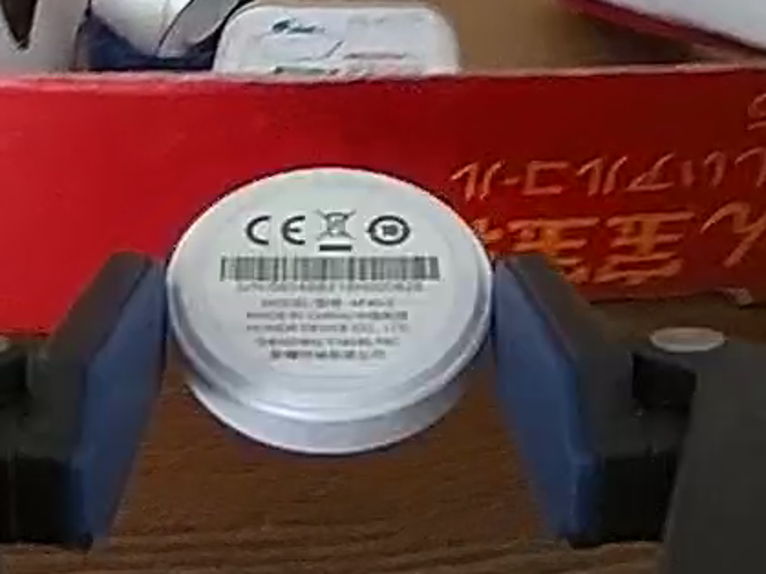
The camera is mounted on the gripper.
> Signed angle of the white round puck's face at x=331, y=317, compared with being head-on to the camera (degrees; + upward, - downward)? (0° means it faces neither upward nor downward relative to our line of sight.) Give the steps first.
Normal (right, down, forward): (0.00, -0.66, -0.75)
Result: 40
